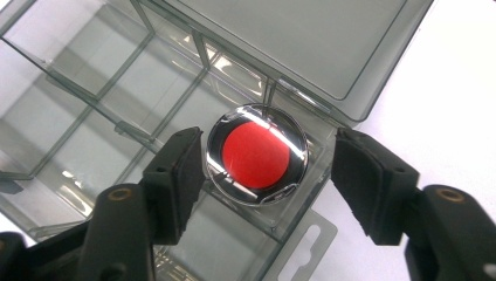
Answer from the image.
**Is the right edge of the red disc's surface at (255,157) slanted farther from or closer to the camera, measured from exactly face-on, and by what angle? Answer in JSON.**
{"direction": "farther", "degrees": 2}

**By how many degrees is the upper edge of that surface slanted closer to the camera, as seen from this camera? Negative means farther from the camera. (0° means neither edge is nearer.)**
-4

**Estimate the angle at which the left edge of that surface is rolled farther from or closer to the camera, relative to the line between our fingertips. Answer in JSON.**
{"direction": "farther", "degrees": 1}

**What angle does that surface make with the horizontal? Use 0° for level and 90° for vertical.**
3 deg

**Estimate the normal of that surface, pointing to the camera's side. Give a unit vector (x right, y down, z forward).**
(0.00, -0.13, -0.99)

